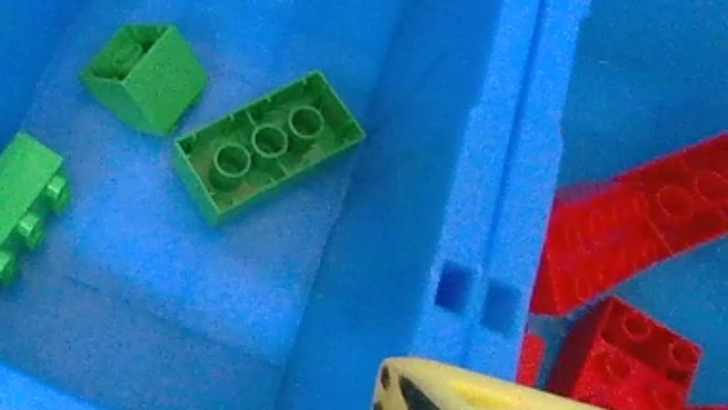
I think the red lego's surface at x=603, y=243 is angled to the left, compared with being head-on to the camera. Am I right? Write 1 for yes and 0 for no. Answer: 0
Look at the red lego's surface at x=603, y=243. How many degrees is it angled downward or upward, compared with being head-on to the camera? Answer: 6 deg upward.
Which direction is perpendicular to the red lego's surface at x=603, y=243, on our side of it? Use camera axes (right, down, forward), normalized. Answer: [0.71, -0.06, -0.70]
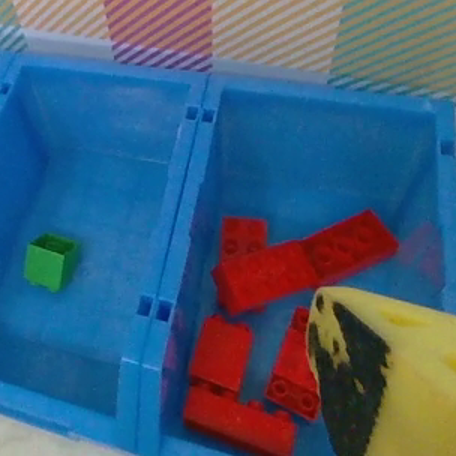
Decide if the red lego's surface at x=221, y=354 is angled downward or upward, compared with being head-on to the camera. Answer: Upward.
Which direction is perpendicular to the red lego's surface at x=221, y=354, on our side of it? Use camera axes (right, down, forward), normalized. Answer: [0.07, -0.44, -0.90]
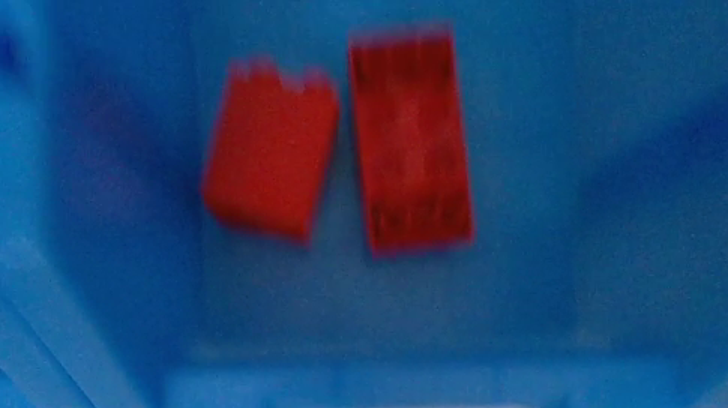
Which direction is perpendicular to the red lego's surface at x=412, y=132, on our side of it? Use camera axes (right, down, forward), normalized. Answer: [0.06, -0.31, -0.95]
